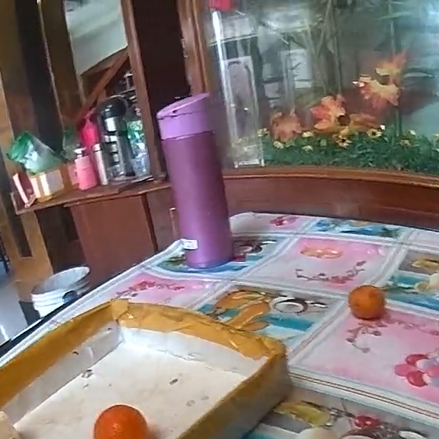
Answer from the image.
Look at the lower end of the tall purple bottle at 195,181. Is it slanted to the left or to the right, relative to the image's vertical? right
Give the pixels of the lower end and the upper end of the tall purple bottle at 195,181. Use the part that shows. 211,267 and 179,97
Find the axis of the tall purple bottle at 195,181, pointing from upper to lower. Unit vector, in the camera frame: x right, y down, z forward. [0.17, 0.96, 0.22]
